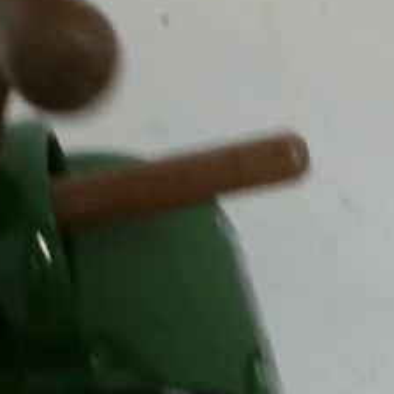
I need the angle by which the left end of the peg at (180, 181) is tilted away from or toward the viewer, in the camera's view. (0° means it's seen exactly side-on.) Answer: away from the viewer by 1°
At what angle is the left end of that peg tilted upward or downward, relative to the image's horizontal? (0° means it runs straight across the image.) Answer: downward by 12°
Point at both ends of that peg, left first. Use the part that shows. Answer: (54, 209) and (309, 153)
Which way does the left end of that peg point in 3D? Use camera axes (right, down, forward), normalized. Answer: (-0.98, 0.21, 0.00)
